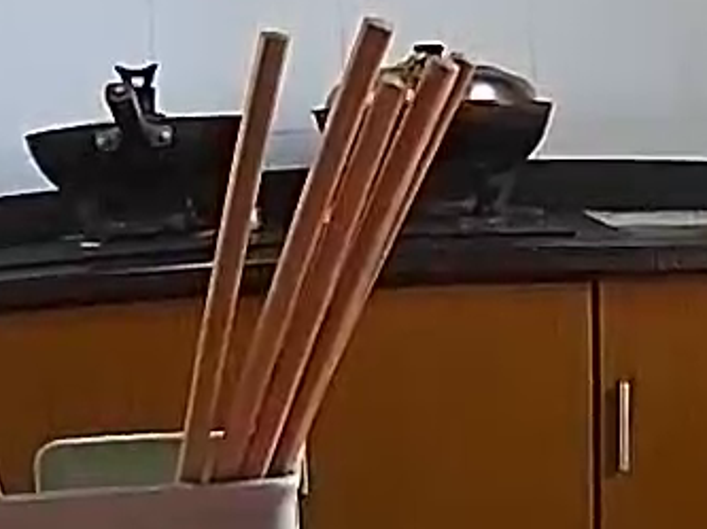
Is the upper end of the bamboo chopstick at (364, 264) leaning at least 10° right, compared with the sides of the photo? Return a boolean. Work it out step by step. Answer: Ends: upper (457, 53); lower (274, 477)
Result: true
